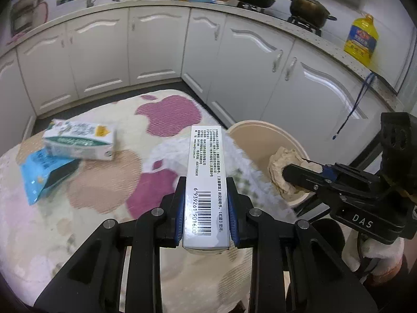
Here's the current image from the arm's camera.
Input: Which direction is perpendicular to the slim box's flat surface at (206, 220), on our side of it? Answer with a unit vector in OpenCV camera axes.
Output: [0.05, -0.53, -0.85]
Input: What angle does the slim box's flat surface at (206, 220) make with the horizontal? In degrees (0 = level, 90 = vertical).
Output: 9 degrees.
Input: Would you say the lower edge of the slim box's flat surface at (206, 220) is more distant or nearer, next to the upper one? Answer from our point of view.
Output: Nearer.
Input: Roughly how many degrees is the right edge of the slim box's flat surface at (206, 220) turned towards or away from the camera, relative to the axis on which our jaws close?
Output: 1 degree away.
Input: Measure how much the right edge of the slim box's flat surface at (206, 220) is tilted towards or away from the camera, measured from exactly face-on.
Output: 3 degrees away.
